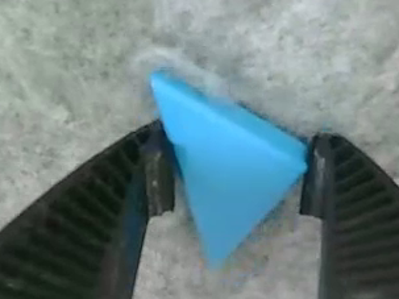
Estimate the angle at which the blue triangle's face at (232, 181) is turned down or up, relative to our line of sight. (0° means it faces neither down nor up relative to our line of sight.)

41° down

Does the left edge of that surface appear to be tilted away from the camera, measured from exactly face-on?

yep

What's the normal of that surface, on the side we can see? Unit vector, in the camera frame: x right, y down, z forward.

[-0.23, 0.60, -0.77]

